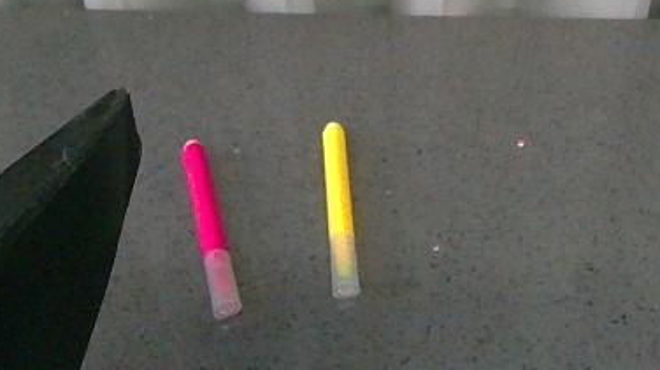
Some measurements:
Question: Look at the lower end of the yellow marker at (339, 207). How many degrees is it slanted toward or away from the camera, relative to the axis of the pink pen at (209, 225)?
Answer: 3° away from the camera.

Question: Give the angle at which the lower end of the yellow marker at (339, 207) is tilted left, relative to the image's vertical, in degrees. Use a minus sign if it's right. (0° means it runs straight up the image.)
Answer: -5

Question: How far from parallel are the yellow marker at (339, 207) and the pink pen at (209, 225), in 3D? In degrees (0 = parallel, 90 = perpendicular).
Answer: 15°.

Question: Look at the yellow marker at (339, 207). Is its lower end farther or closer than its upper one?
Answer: Closer.

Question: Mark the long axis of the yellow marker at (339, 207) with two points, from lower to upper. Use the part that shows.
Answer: (346, 297) and (332, 123)

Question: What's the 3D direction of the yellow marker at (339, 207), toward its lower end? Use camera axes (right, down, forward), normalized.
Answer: (0.07, 0.83, -0.55)

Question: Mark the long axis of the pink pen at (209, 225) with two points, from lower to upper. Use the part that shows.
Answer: (229, 317) and (191, 140)

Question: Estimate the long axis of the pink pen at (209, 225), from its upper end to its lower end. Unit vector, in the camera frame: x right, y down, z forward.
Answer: (0.31, 0.74, -0.59)

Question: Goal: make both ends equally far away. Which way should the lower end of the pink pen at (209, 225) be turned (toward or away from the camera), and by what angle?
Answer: Turn it 37° away from the camera.

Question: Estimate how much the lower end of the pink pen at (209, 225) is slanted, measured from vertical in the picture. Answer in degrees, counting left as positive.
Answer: -12

